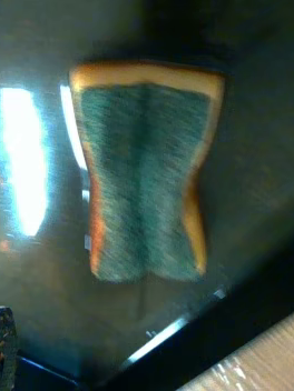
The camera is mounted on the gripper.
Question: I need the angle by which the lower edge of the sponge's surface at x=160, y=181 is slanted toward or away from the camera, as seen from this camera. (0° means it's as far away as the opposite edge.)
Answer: 25 deg away from the camera.

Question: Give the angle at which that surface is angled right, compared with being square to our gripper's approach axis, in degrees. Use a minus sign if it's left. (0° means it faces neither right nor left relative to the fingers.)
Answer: 5

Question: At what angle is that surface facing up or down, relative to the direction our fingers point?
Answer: 2 deg down.

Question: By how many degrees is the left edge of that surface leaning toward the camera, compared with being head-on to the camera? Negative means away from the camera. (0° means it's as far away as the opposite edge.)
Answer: 5

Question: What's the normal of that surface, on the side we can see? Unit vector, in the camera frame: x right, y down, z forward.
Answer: x=0.04, y=0.46, z=-0.89

